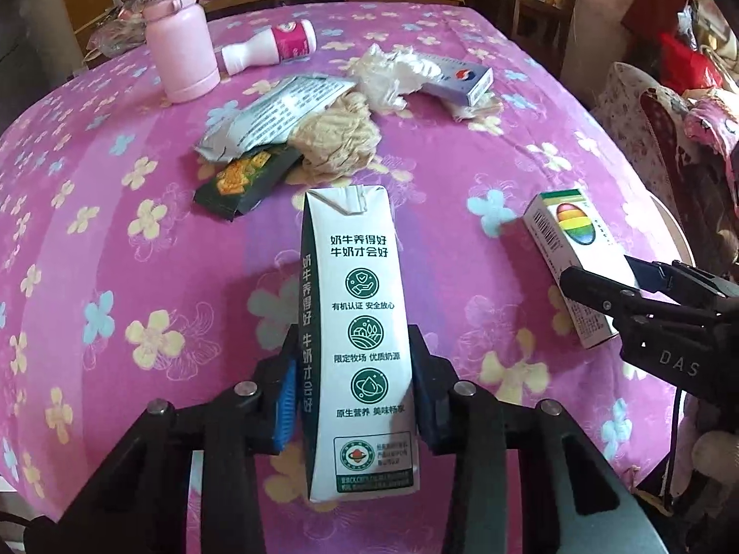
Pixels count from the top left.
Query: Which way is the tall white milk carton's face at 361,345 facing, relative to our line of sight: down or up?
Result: Up
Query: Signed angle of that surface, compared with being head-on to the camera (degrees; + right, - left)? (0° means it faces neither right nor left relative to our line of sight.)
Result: 5
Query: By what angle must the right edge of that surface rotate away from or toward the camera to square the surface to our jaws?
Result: Turn it 3° toward the camera
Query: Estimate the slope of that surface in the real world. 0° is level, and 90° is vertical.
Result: 4°
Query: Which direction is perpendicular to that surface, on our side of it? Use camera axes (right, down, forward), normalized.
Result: [0.12, -0.39, -0.91]
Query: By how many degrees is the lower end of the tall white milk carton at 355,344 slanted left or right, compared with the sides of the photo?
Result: 4° right
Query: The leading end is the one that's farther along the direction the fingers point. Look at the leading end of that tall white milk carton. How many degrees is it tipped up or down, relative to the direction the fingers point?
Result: 48° up
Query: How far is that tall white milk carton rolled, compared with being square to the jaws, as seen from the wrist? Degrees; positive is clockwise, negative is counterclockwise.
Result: -4
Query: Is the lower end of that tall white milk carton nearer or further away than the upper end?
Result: Nearer
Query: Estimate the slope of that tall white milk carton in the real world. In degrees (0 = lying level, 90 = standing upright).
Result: 3°
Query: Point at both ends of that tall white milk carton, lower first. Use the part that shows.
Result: 365,500 and 345,186
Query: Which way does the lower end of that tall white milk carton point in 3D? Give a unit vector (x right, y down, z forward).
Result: [0.08, 0.92, -0.38]
